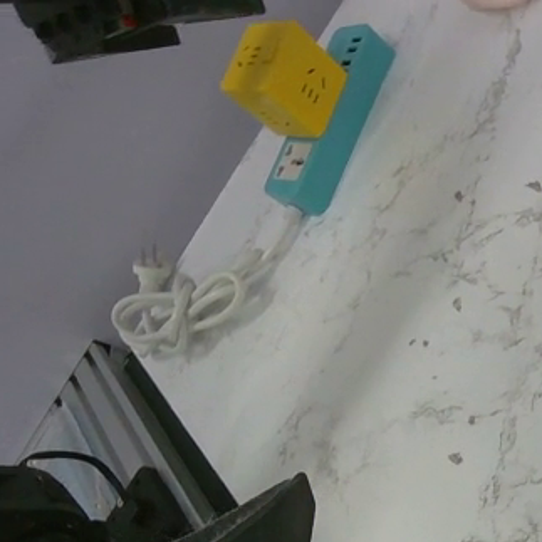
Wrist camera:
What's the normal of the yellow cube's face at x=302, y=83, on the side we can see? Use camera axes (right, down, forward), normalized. x=0.55, y=0.11, z=-0.83
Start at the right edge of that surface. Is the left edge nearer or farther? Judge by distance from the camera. Nearer
